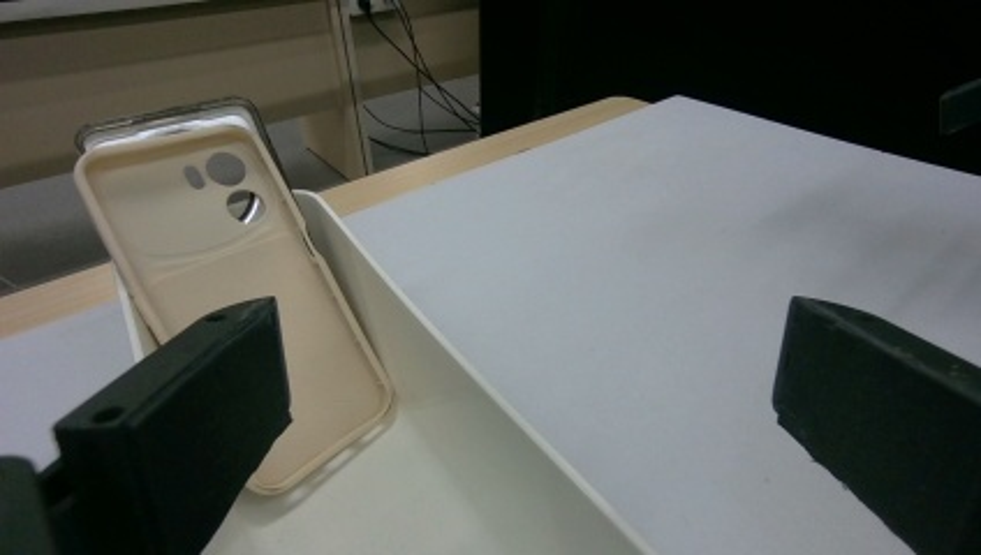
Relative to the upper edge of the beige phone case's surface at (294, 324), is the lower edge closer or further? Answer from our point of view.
closer
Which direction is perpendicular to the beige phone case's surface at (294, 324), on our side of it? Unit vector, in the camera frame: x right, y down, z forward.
[0.45, -0.23, -0.86]
